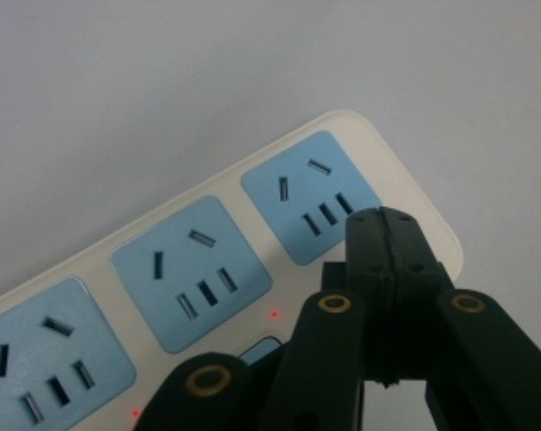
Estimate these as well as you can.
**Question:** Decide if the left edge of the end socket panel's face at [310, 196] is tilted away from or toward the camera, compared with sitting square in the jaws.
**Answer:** Toward the camera.

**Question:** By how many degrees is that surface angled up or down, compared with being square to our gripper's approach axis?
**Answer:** Up by 33 deg.

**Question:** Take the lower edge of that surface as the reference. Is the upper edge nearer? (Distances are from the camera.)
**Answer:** No.

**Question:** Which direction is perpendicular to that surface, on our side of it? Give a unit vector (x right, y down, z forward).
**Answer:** x=0.02, y=-0.27, z=-0.96

